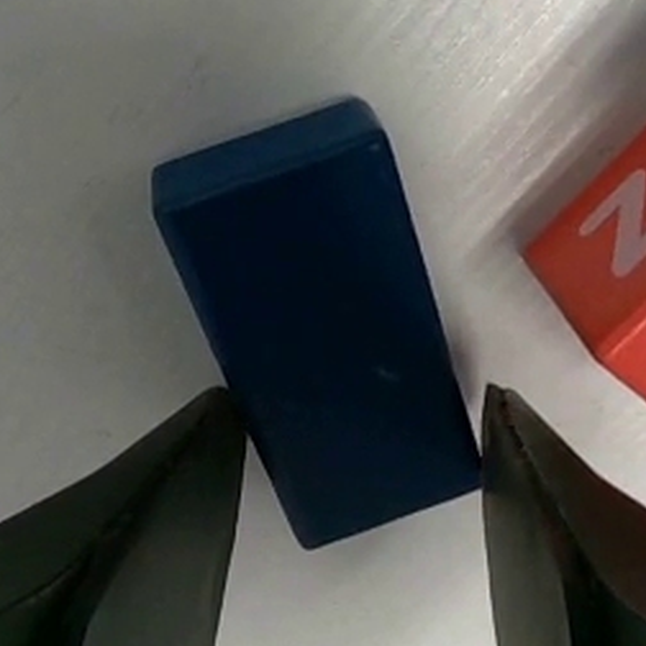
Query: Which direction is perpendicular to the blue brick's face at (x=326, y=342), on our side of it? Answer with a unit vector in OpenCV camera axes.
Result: [0.11, 0.50, -0.86]
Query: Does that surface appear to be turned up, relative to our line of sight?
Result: No.
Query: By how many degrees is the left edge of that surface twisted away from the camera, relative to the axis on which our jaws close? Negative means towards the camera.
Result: -11
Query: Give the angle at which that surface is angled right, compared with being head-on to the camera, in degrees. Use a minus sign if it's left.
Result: 8
